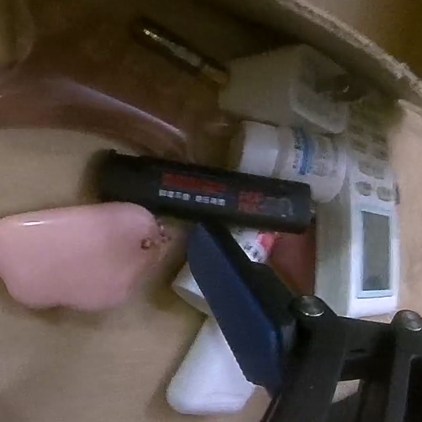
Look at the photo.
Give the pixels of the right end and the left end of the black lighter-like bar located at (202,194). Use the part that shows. (314,213) and (88,170)
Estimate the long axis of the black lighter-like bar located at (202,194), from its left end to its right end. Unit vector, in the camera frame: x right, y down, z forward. x=0.92, y=0.18, z=0.36
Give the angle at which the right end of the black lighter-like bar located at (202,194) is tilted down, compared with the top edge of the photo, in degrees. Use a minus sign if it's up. 11
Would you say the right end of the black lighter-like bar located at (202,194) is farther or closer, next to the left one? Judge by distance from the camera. Farther
